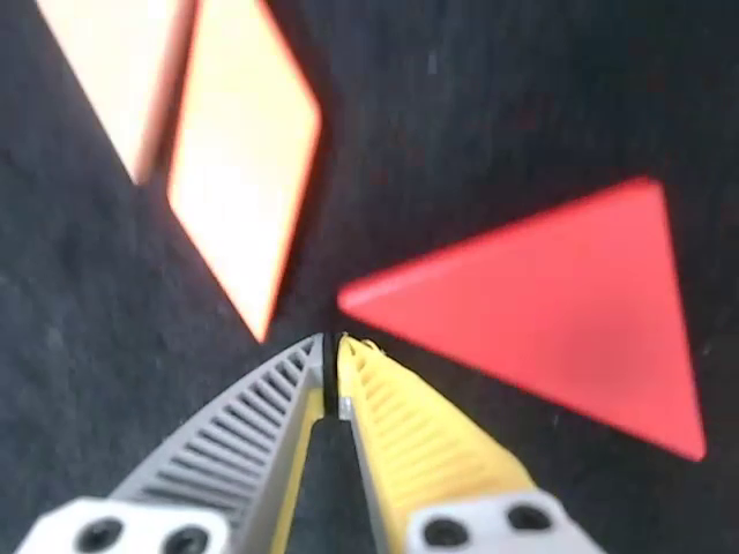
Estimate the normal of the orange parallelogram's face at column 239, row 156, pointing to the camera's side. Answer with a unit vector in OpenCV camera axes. (-0.03, 0.31, -0.95)
